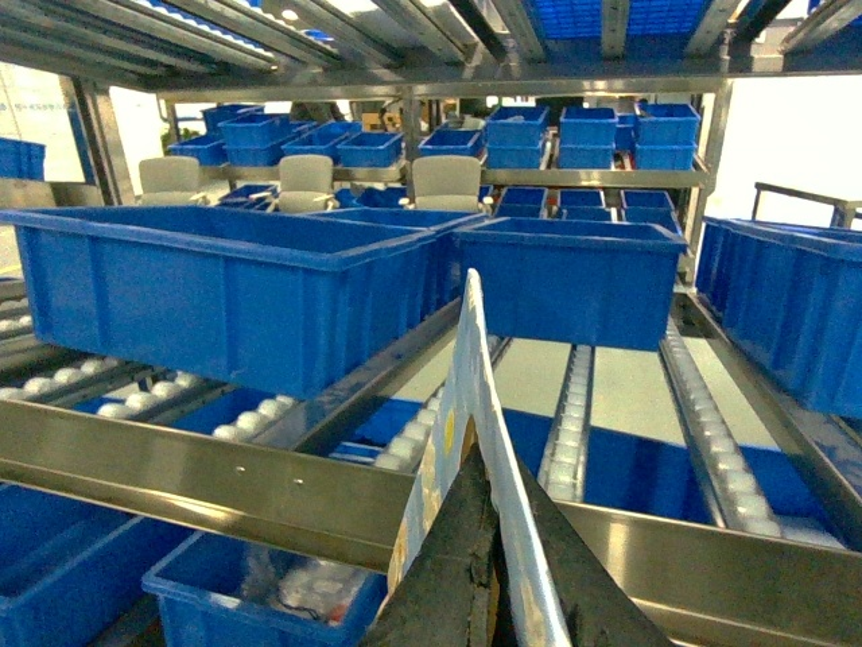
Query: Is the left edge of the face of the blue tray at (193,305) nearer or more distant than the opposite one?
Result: more distant
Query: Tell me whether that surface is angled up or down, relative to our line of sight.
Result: down
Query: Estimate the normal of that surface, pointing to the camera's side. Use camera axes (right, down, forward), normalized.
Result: [-0.34, 0.30, -0.89]
